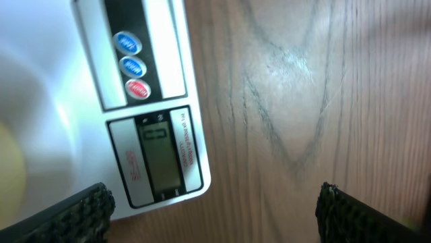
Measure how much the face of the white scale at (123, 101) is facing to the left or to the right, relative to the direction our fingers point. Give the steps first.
Normal (right, down, forward): (0.26, 0.22, -0.94)
Fingers: (0.01, -0.44, 0.90)
Result: To the right by 16°
